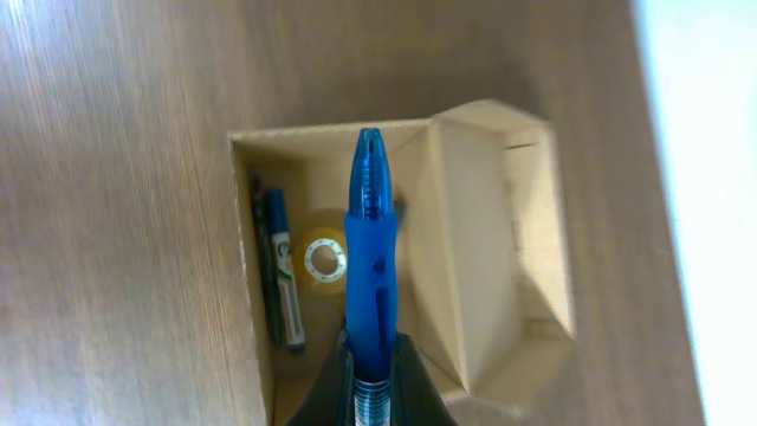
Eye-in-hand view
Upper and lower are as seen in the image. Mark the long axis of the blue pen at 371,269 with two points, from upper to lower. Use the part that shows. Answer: 371,129 and 371,424
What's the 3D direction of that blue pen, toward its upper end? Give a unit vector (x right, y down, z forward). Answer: [0.00, -0.99, -0.16]
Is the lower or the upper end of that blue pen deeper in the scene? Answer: Lower
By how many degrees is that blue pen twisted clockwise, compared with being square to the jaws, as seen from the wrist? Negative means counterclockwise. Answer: 0
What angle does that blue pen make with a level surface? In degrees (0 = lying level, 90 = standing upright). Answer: 11°
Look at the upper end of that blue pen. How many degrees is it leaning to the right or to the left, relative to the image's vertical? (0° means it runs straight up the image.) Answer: 0°
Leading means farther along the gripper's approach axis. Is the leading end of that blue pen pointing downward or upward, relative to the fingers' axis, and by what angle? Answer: Up by 75°
